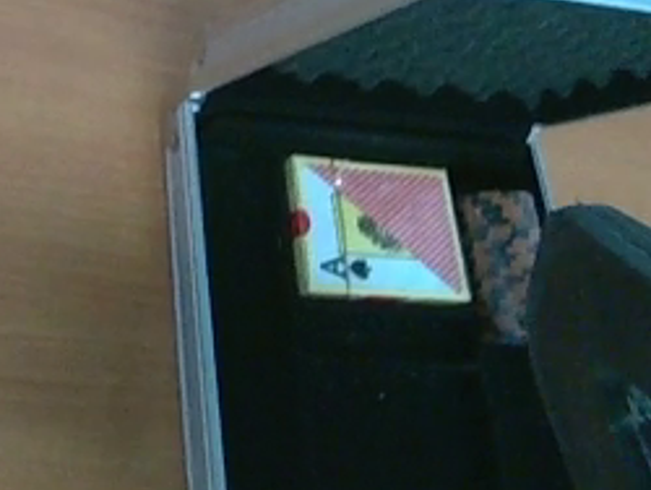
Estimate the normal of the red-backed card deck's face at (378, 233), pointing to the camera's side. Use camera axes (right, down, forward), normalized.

[0.52, -0.23, -0.83]

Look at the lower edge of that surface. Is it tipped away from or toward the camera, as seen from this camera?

toward

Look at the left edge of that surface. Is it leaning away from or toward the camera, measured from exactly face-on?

toward

